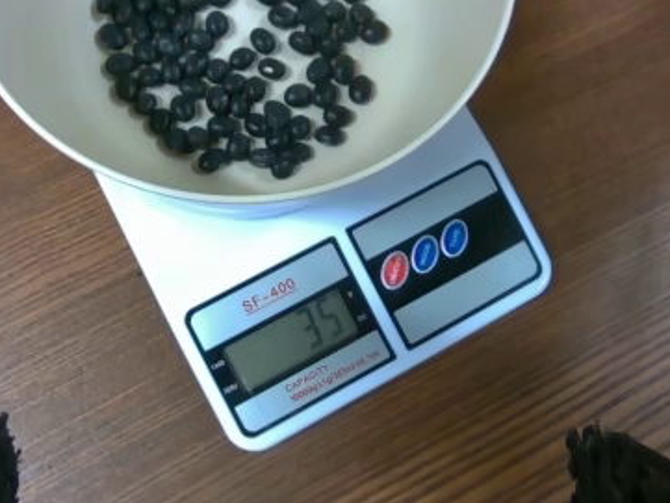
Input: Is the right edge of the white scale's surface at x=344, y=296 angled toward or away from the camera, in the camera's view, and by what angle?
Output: 9 deg away from the camera
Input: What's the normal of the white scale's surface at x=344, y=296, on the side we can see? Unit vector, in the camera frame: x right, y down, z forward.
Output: [0.15, -0.08, -0.99]
